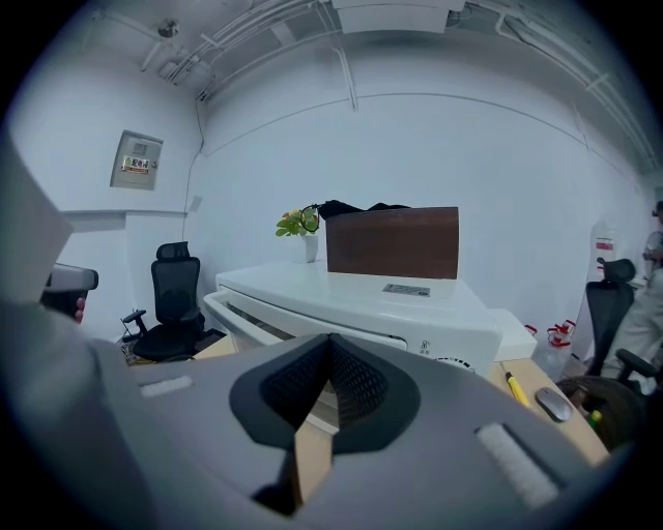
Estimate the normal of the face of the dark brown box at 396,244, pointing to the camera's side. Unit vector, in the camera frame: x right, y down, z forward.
[-0.47, 0.13, -0.87]
